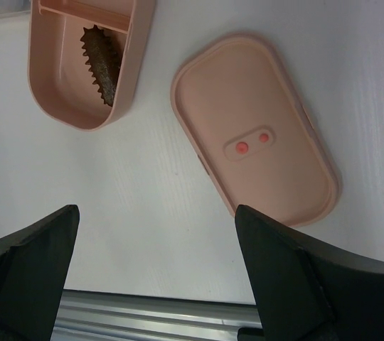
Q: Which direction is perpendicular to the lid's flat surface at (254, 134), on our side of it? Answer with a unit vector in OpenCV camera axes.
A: [-0.28, 0.35, -0.89]
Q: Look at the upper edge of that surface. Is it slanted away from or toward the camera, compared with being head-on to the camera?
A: toward the camera
